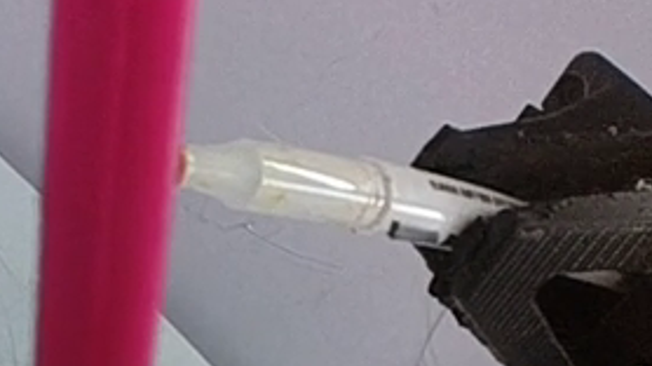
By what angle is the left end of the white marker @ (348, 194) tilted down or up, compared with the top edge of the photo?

9° up

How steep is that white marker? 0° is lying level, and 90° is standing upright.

25°

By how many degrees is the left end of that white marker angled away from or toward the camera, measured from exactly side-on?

45° toward

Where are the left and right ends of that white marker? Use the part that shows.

(181, 171) and (514, 225)

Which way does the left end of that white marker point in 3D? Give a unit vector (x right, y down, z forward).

[-0.75, -0.10, -0.66]

